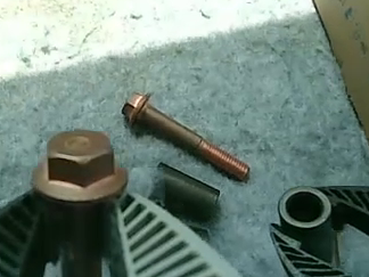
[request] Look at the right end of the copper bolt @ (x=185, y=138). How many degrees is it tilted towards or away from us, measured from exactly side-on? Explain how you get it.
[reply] Ends: right (x=249, y=176); left (x=125, y=102)
Axis, left to right (right, down, forward): (0.86, 0.51, 0.04)
Result: 2 degrees away.
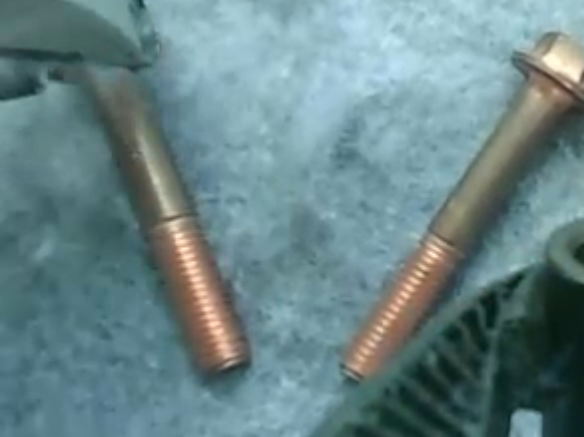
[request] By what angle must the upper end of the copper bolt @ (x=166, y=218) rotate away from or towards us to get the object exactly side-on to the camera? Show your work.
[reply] Ends: upper (x=103, y=60); lower (x=227, y=371)
Axis, lower to upper (right, down, forward): (-0.37, -0.91, 0.20)
Result: Turn it 14 degrees towards us.
